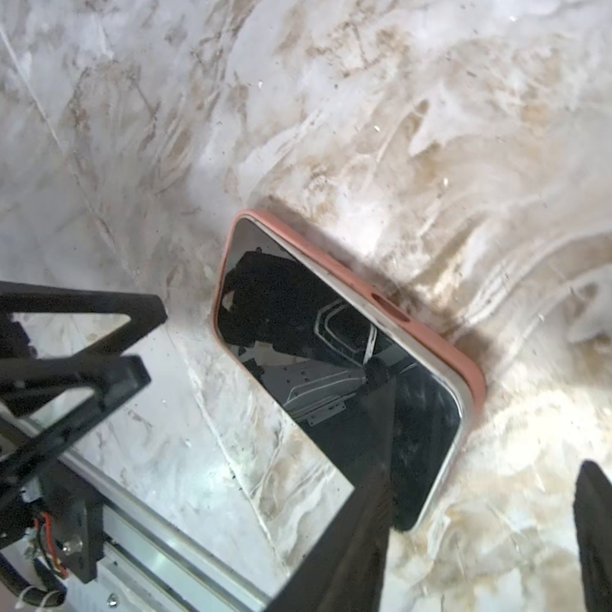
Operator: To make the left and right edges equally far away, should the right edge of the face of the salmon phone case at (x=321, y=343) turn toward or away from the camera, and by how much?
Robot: Turn it 52° away from the camera
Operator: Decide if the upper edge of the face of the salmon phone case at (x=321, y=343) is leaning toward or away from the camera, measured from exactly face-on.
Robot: Toward the camera
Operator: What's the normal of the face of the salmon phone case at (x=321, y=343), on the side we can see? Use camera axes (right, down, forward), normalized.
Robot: [-0.79, 0.17, -0.59]
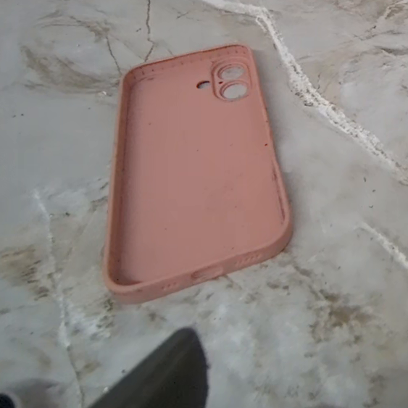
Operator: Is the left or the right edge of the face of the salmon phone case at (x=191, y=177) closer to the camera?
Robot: The right edge
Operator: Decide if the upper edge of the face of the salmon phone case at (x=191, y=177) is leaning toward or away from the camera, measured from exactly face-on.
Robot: Away from the camera
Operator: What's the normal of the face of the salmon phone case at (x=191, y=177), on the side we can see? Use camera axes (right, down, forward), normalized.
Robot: [-0.27, -0.62, -0.74]
